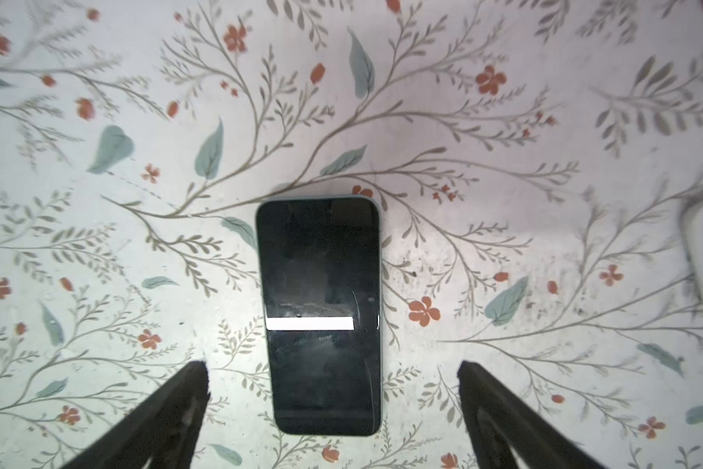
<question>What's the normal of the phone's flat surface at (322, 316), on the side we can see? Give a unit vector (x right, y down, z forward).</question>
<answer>(0.02, 0.21, -0.98)</answer>
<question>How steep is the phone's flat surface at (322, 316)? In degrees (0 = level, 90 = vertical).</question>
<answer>1 deg</answer>
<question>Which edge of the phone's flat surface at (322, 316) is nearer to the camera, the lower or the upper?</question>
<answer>upper</answer>
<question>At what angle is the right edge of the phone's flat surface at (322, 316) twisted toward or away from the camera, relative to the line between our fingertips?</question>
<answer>3 deg toward</answer>
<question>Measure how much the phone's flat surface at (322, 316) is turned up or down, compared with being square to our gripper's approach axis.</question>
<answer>16 deg up</answer>
